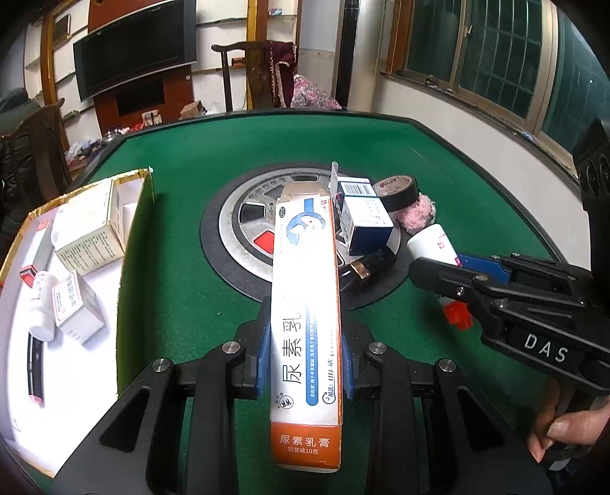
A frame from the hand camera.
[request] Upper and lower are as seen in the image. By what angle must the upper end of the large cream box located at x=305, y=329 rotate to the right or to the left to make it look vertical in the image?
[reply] 0°
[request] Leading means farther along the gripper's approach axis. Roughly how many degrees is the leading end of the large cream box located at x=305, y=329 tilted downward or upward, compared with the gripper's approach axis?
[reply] up by 50°
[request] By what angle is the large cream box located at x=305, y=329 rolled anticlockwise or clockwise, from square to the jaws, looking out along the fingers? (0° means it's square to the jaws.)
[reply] 0°
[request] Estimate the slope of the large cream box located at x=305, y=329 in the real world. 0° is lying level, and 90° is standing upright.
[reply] 18°
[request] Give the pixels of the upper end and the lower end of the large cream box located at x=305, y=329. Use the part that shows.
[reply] x=305, y=182 and x=305, y=472
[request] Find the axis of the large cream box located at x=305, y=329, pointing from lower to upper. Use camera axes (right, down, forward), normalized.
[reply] (0.00, -0.91, 0.42)
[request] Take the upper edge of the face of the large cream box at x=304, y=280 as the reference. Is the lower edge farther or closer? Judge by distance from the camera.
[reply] closer
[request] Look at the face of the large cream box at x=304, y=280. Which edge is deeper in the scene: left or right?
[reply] left
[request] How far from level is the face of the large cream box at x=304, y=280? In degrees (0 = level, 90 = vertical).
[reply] 24°
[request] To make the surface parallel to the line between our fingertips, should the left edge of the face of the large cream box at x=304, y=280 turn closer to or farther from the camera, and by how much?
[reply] turn it closer to the camera by 16°
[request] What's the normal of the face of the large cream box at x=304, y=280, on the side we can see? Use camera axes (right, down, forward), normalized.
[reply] (-0.25, -0.43, -0.86)
